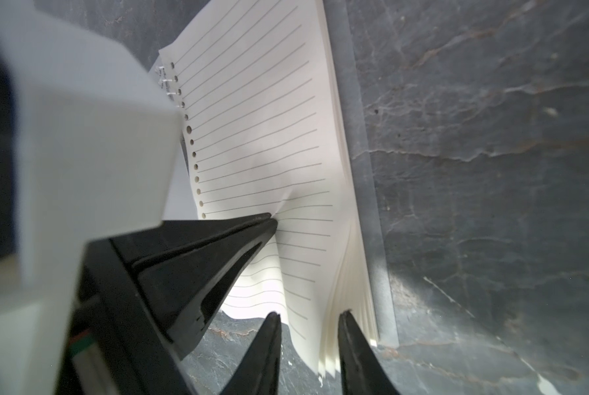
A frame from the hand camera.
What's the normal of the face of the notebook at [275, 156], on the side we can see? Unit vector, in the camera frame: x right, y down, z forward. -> x=-0.60, y=0.15, z=-0.79
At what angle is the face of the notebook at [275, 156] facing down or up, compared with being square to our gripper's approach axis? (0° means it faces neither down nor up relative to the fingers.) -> 16 degrees up
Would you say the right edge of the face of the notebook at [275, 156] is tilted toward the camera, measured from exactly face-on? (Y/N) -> Y
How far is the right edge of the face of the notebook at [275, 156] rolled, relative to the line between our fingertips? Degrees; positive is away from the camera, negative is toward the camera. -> -32
